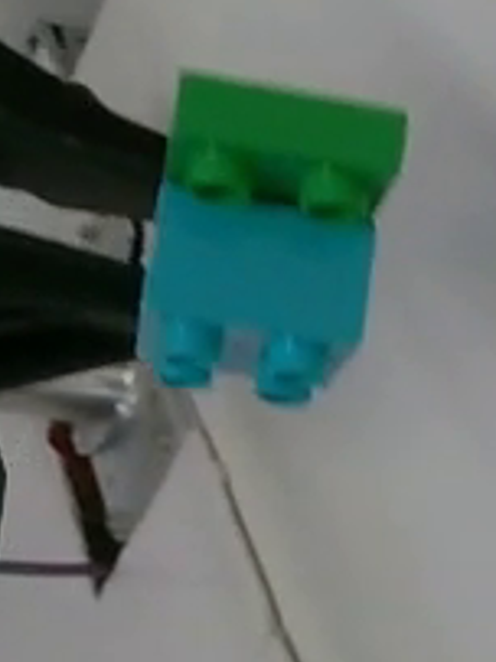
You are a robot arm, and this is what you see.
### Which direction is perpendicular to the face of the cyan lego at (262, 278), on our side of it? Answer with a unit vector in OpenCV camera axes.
x=-0.10, y=-0.12, z=-0.99

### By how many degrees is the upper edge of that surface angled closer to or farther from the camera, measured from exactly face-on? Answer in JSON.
{"direction": "farther", "degrees": 9}

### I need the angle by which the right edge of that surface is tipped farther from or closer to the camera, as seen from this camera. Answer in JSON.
{"direction": "closer", "degrees": 5}

